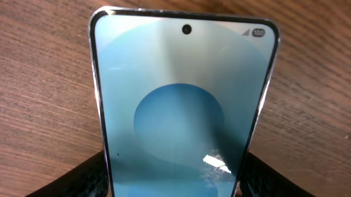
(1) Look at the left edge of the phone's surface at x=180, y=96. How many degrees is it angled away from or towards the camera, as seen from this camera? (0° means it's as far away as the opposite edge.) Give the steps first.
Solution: Normal (right, down, forward): [0.03, 0.38, -0.92]
Result: 3° towards
